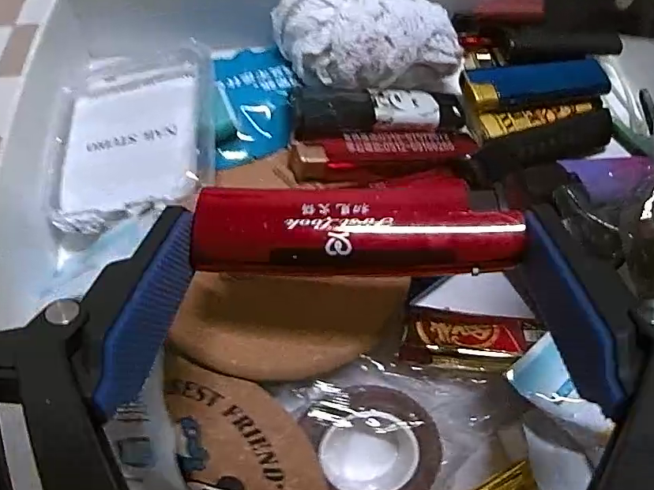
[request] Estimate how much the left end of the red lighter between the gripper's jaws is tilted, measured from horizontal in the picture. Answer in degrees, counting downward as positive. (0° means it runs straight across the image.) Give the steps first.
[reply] Ends: left column 190, row 229; right column 527, row 230
Result: 0
